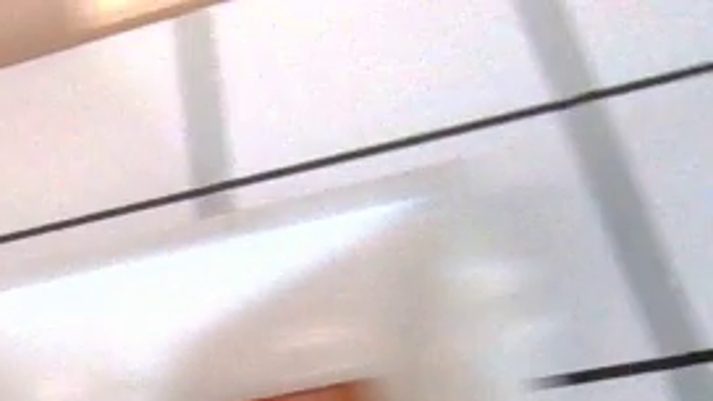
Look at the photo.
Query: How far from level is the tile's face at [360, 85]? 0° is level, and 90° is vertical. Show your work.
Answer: Normal (right, down, forward): [-0.04, -0.76, -0.65]
Up: [-0.04, -0.77, -0.64]
Result: 1°.
